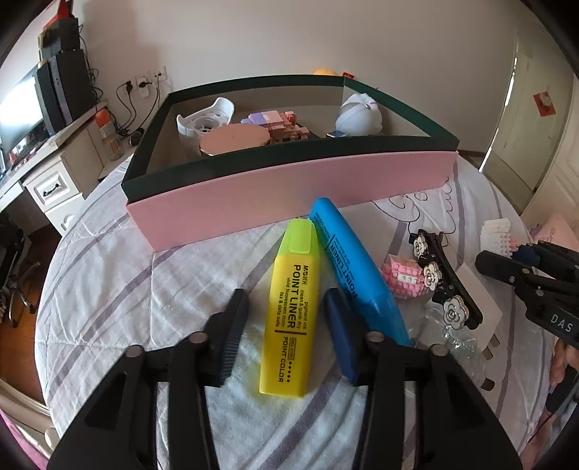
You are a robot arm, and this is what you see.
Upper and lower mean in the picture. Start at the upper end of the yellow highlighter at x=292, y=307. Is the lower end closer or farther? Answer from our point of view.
Closer
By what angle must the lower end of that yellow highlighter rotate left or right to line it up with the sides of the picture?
Turn it right by 6 degrees
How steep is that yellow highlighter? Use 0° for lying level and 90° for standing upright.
7 degrees
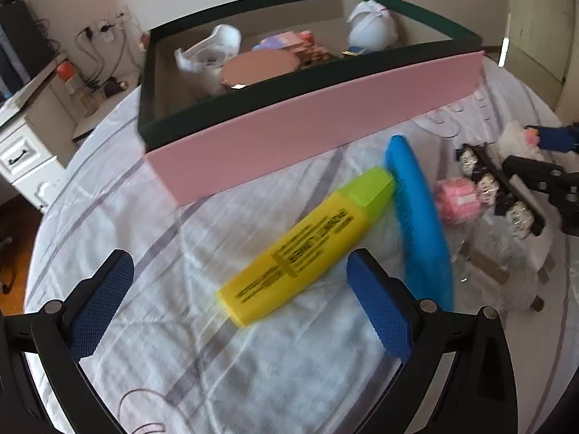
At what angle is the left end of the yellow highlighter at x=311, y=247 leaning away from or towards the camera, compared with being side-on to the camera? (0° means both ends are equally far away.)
Towards by 18 degrees
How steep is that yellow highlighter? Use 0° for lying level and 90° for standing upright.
3 degrees
